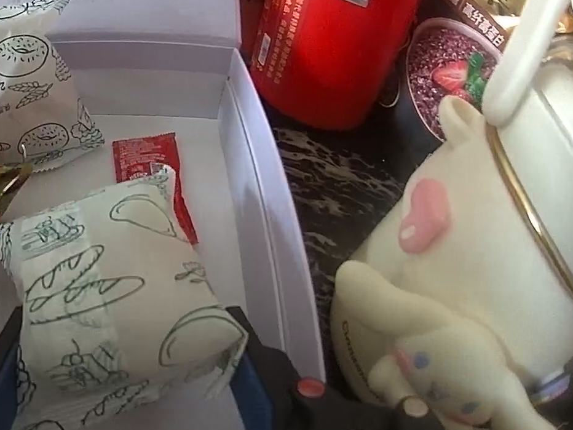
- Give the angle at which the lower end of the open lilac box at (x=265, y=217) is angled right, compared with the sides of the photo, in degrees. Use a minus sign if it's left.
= 11
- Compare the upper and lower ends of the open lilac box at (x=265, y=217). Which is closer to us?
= Lower
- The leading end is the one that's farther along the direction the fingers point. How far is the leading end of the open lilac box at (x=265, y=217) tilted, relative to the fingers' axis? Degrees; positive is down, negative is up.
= -41
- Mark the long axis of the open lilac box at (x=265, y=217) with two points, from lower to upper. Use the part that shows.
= (x=288, y=384) and (x=223, y=54)
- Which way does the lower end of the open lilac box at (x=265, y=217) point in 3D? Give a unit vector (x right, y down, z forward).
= (0.20, 0.83, -0.52)
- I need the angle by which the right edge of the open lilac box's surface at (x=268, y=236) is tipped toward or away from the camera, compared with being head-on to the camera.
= 66 deg toward
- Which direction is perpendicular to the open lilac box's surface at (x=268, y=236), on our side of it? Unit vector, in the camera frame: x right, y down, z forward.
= (-0.89, -0.06, -0.45)
